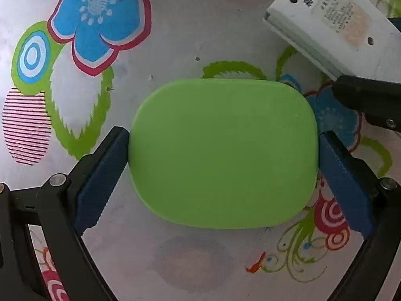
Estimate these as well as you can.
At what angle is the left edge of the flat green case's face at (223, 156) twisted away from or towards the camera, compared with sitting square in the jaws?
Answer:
away by 2°
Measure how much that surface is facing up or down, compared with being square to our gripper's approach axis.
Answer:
up by 33°
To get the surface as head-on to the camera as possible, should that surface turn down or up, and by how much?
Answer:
turn it up by 4°
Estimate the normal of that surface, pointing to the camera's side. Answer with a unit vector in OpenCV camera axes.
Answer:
x=-0.10, y=0.04, z=-0.99
